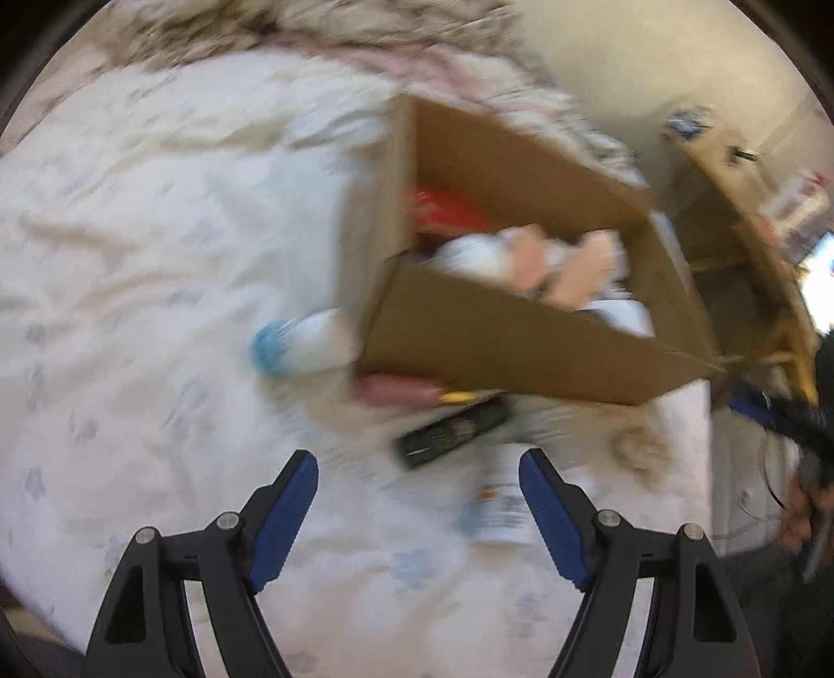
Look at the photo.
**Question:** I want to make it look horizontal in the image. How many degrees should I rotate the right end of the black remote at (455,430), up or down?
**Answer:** turn it 26 deg down

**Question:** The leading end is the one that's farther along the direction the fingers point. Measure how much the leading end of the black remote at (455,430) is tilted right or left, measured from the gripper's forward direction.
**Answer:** 59 deg right

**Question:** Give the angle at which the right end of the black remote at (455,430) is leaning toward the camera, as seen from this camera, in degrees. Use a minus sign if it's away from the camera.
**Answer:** -29

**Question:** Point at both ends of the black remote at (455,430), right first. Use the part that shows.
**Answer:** (508,403) and (401,456)

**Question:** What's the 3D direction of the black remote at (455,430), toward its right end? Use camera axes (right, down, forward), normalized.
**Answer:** x=0.84, y=-0.26, z=0.47

